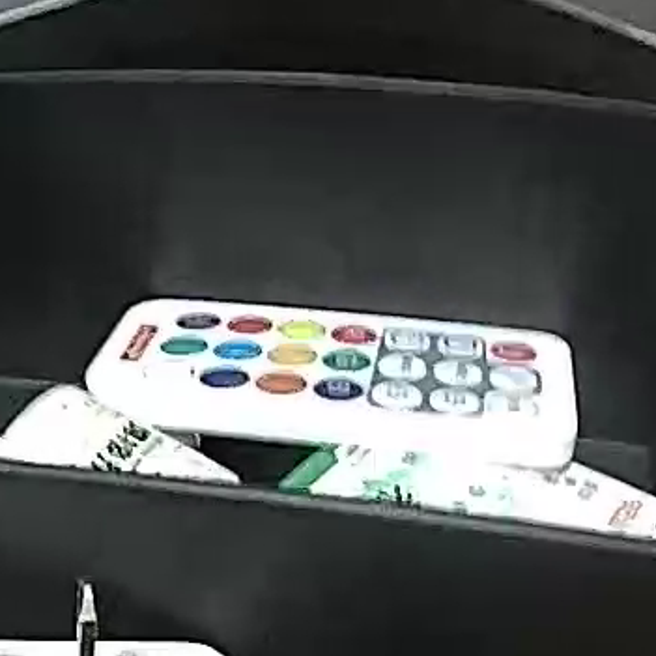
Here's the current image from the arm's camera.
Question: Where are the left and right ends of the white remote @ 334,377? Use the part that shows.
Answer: 86,353 and 579,409

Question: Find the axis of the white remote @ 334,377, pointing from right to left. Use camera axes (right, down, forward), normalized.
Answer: x=-0.99, y=-0.09, z=0.14

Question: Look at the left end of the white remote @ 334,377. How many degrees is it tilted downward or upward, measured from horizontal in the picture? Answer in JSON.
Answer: {"direction": "up", "degrees": 7}

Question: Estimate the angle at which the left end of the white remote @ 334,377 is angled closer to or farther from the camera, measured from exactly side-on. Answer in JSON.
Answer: {"direction": "farther", "degrees": 8}

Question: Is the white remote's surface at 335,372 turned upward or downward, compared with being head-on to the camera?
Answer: up

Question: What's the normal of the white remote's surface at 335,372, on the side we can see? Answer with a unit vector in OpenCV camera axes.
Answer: x=0.02, y=-0.89, z=-0.46

